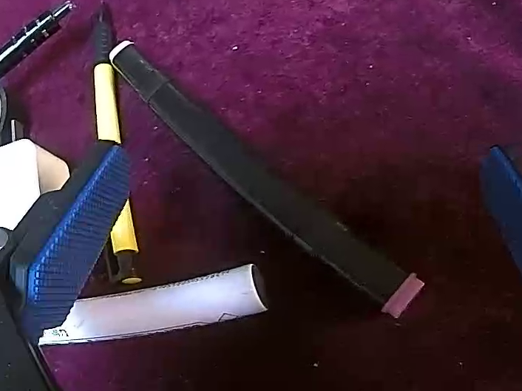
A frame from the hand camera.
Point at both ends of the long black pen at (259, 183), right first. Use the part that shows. (410, 301) and (119, 50)
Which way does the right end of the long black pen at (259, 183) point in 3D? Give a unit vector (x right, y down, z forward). x=0.67, y=0.60, z=-0.43
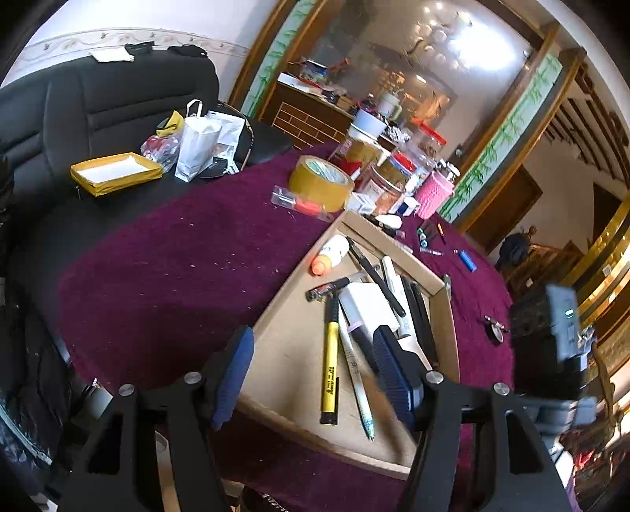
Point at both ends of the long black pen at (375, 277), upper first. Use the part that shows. (346, 239) and (404, 316)
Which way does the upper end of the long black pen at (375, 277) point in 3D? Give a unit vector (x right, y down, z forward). x=-0.43, y=-0.68, z=0.60
